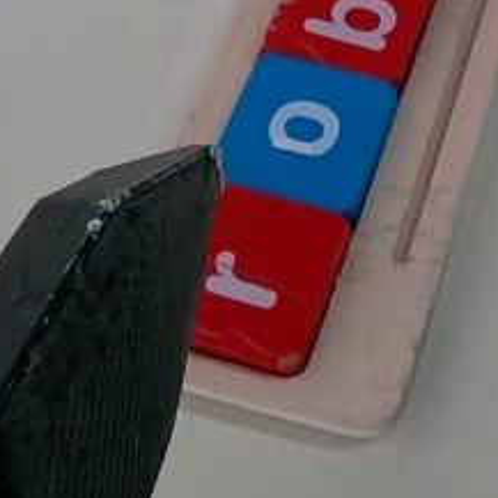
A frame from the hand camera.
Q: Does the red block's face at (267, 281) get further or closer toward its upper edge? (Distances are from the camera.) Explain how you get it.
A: Normal (right, down, forward): x=-0.18, y=-0.36, z=-0.92
Result: further
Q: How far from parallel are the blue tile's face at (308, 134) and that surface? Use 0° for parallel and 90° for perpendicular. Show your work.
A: Normal (right, down, forward): x=-0.18, y=-0.38, z=-0.91
Other normal: x=-0.18, y=-0.36, z=-0.92
Result: 1 degree
